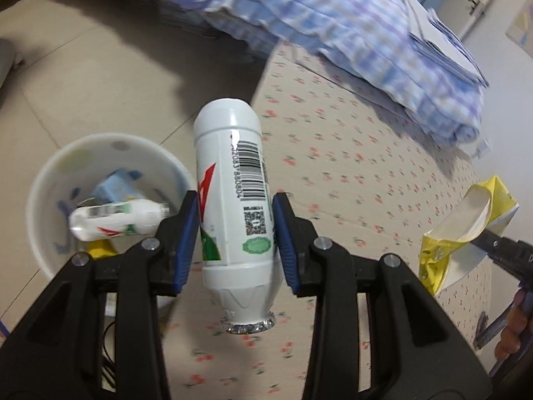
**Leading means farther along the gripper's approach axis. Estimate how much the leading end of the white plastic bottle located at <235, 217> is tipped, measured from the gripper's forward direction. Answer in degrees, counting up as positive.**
51

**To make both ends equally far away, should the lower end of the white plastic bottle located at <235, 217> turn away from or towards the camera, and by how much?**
Turn it 7° away from the camera.

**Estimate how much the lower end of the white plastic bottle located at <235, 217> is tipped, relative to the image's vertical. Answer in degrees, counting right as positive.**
5

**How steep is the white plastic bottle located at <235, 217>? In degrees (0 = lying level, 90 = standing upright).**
8°.

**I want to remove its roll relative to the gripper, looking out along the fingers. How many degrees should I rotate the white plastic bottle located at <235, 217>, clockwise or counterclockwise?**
Turn it 6° clockwise.

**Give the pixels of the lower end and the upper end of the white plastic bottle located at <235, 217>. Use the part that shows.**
<246, 333> and <225, 98>

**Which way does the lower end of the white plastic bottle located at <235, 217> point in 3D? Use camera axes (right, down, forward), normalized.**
x=0.12, y=0.98, z=-0.15

